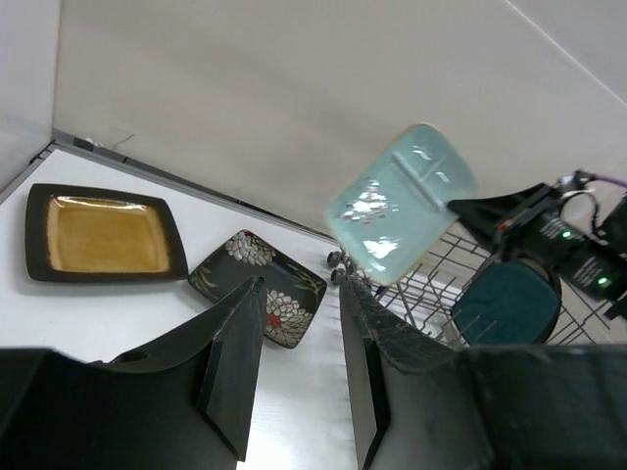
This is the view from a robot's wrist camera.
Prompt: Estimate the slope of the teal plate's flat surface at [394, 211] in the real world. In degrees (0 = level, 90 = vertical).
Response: 53 degrees

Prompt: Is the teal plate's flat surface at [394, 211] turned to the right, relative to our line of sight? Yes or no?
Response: yes

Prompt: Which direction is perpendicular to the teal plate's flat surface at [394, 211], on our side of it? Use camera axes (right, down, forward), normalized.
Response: [0.22, -0.03, -0.98]

